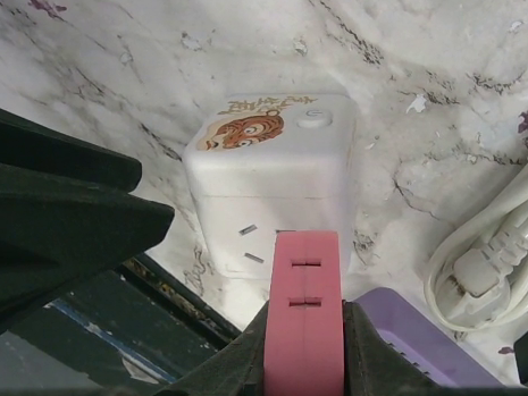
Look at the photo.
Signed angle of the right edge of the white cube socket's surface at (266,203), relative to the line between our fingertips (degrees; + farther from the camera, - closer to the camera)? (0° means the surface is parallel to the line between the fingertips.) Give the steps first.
Normal (right, down, forward): [-0.24, 0.56, -0.79]
Line between the fingertips: [0.99, -0.03, -0.17]
Result: -7
